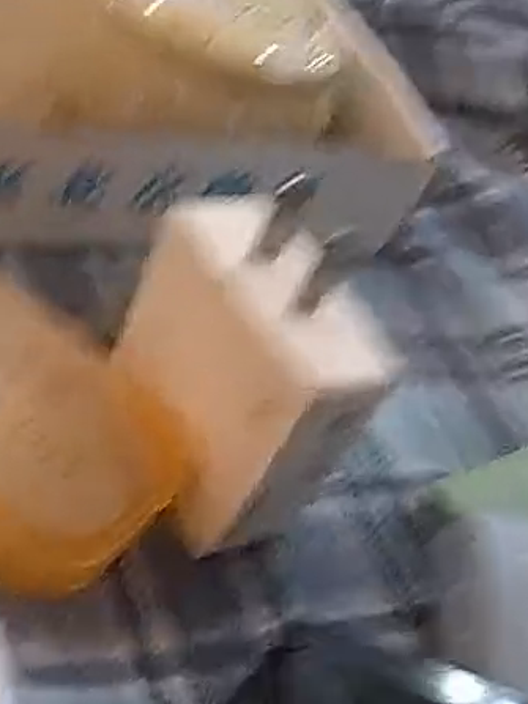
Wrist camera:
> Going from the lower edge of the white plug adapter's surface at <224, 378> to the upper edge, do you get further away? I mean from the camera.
No.
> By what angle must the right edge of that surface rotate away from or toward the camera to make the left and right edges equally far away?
Turn it away from the camera by 48°.
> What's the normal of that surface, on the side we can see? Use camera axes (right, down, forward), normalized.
[-0.71, 0.16, -0.69]
